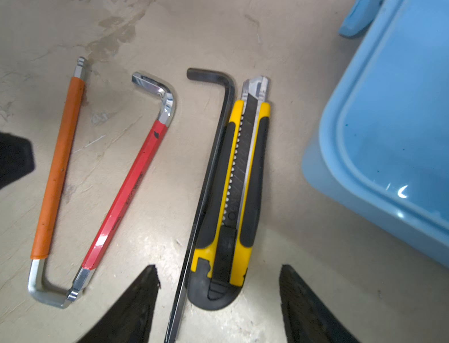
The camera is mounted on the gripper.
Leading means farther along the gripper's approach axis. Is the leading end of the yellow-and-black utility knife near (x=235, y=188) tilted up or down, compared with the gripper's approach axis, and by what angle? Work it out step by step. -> Ends: upper (x=258, y=75); lower (x=211, y=311)
Axis, lower to upper (right, down, forward): [0.22, -0.96, 0.16]
Fingers: [-0.04, -0.46, 0.89]
Result: 53 degrees up
